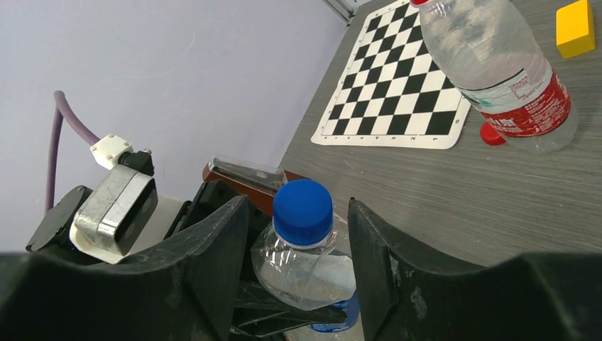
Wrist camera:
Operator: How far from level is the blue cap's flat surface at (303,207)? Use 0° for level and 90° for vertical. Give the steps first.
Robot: Normal (right, down, forward): x=-0.09, y=-0.55, z=-0.83
Up: x=-0.76, y=-0.41, z=-0.50
Result: 45 degrees
